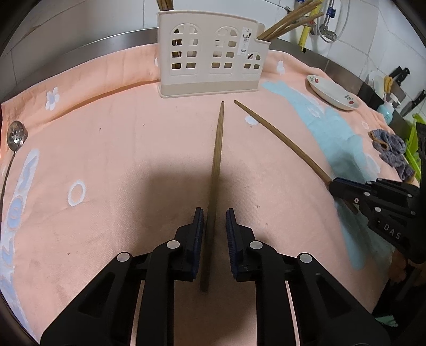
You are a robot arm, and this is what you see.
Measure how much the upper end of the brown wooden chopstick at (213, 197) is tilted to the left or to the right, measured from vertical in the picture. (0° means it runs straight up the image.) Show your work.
Ends: upper (222, 101); lower (203, 292)
Result: Right by 6 deg

